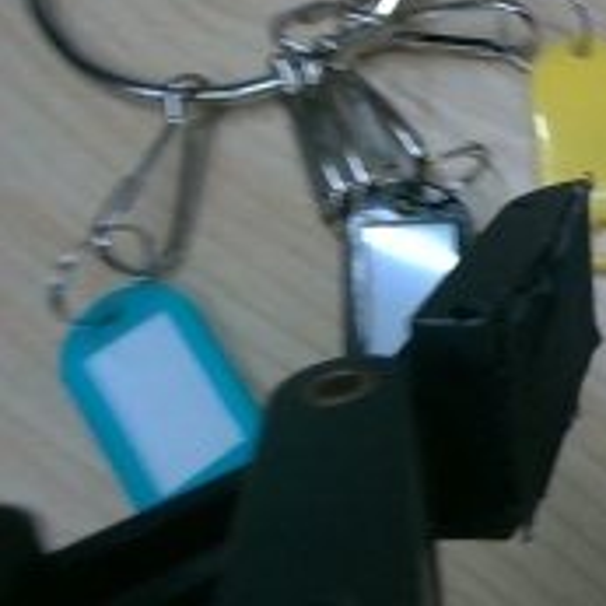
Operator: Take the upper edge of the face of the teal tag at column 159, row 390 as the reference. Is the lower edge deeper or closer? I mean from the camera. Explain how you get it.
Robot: Normal (right, down, forward): [-0.39, -0.23, -0.89]
Result: Closer
